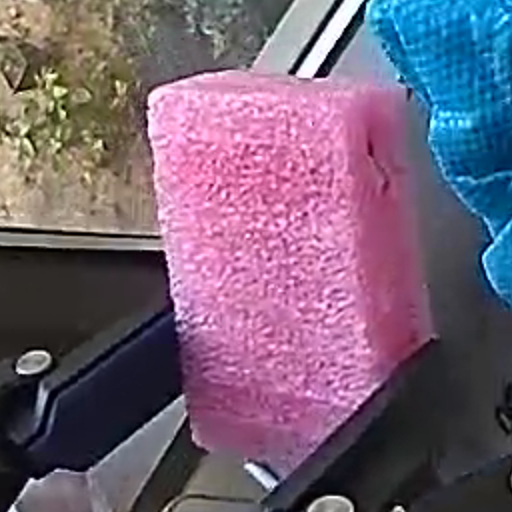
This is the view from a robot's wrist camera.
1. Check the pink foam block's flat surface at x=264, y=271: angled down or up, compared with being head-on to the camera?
down
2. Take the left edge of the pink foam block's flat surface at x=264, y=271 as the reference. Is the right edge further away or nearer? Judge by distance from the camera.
nearer
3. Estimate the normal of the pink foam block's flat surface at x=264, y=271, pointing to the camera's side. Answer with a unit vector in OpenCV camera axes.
[-0.65, 0.25, -0.71]
